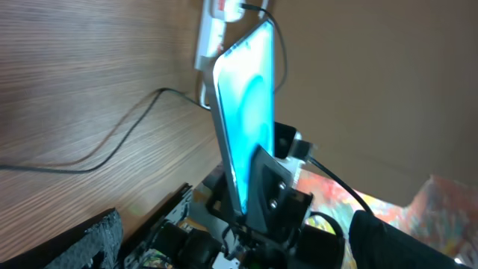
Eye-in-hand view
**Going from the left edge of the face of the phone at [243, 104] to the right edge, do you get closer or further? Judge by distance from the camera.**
Further

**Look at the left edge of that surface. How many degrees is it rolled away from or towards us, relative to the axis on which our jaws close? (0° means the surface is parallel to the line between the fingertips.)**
Towards us by 57°

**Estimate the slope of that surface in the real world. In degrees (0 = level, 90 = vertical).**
13°

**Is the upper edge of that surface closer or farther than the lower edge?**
Closer

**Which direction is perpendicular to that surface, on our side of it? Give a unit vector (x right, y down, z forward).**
[0.84, 0.29, -0.46]

